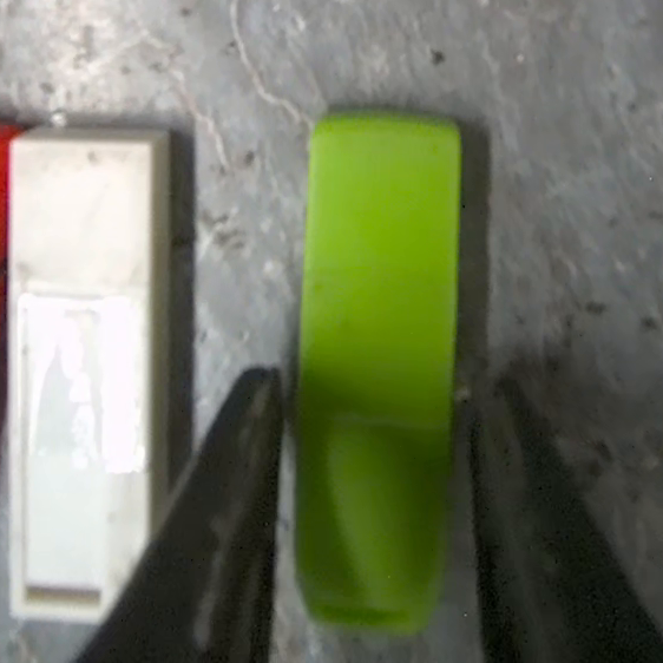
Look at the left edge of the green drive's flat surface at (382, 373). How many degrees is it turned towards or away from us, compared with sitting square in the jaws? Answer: 2° away
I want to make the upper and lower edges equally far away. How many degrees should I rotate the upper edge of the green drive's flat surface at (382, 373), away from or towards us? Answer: turn it 23° away from us
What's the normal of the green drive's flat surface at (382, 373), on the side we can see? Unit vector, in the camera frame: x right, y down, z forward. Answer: (-0.10, 0.35, -0.93)
